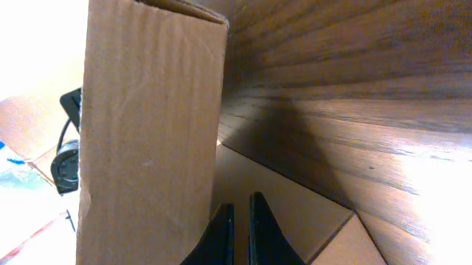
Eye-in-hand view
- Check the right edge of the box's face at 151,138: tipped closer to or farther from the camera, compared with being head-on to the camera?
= farther
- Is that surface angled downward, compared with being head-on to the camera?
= yes
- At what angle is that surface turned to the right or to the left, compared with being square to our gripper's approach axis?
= 29° right
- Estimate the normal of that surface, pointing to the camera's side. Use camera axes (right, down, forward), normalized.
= (0.47, 0.18, -0.86)
